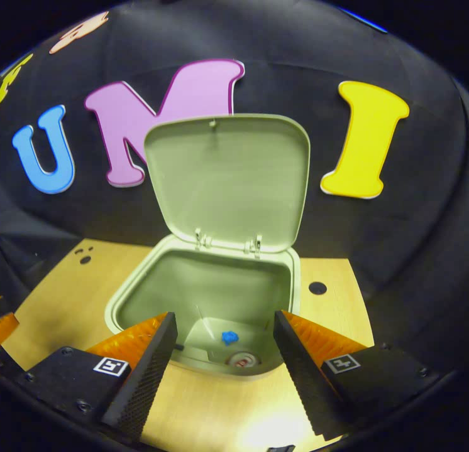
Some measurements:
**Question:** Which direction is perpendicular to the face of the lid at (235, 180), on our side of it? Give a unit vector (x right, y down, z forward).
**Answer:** [-0.24, 0.58, -0.78]

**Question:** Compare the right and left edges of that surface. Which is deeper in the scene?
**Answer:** The left edge

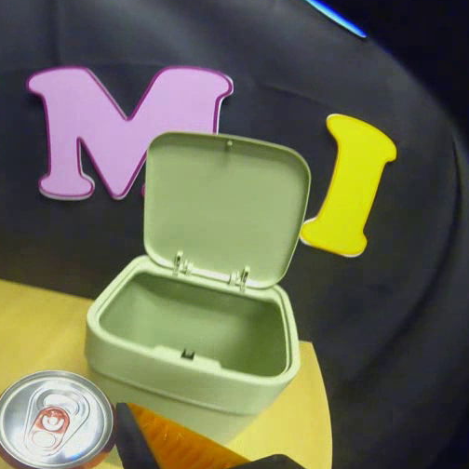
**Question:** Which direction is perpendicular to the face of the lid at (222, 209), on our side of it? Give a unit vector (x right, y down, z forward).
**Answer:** [-0.04, 0.32, -0.95]

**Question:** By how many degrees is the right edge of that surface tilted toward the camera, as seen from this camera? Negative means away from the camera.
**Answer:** 4

